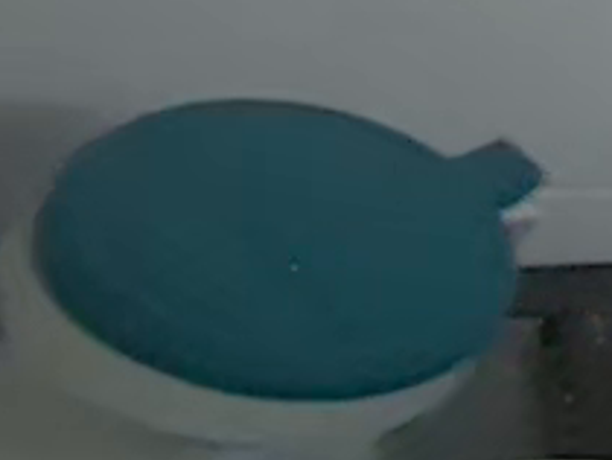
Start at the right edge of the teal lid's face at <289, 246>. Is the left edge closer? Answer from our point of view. yes
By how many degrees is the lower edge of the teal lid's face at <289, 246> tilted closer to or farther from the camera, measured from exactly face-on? 47 degrees closer
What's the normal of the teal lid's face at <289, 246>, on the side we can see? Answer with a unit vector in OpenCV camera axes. x=0.34, y=-0.69, z=-0.64
